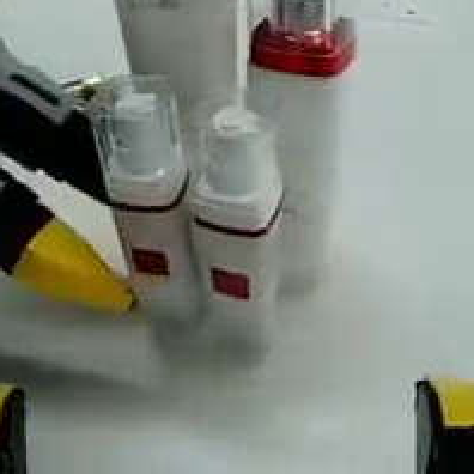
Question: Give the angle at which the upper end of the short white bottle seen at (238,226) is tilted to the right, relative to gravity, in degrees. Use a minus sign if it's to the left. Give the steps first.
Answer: Ends: upper (235,101); lower (241,351)
Axis, lower to upper (right, down, forward): x=-0.02, y=-0.77, z=-0.64
Up: x=-0.05, y=-0.69, z=-0.72
Result: 2

